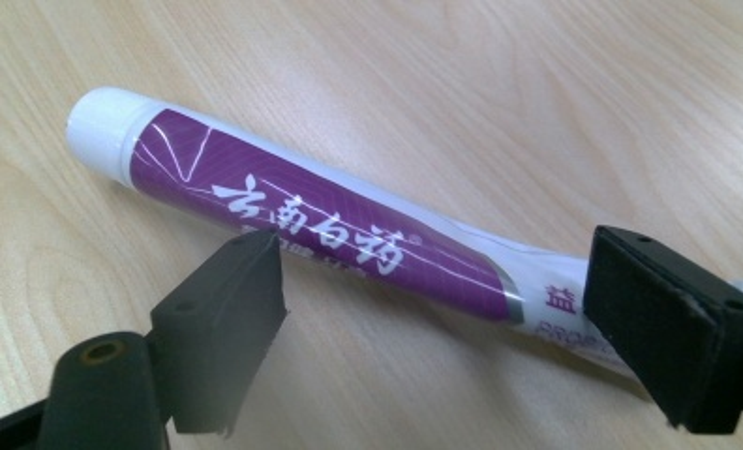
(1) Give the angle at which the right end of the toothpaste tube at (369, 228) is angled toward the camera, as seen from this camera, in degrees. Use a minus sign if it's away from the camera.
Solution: 7
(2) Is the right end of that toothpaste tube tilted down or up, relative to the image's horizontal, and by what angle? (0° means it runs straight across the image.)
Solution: Down by 21°.
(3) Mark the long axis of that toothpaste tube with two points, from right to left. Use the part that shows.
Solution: (644, 333) and (70, 114)
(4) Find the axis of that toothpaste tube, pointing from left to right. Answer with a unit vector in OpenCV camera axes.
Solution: x=0.93, y=0.36, z=-0.08
